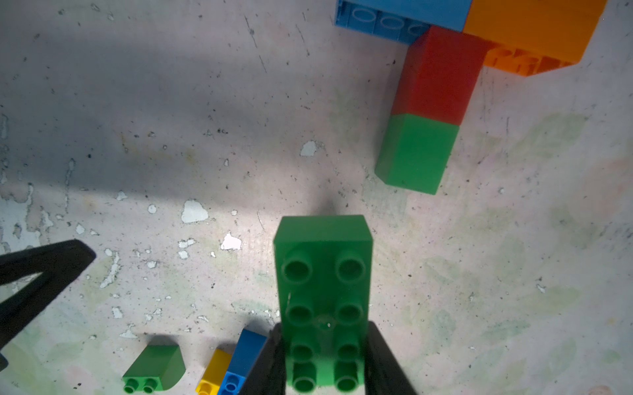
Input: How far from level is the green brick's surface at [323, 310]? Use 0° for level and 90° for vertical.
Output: 2°
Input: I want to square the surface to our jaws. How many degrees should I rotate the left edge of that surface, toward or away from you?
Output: 0°
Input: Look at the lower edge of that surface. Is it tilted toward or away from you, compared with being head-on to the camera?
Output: away from me
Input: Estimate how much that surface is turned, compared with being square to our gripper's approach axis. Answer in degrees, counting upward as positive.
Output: 11
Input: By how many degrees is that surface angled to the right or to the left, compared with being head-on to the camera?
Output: 0°
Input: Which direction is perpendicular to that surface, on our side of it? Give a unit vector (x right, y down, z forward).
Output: (-0.02, 0.25, -0.97)
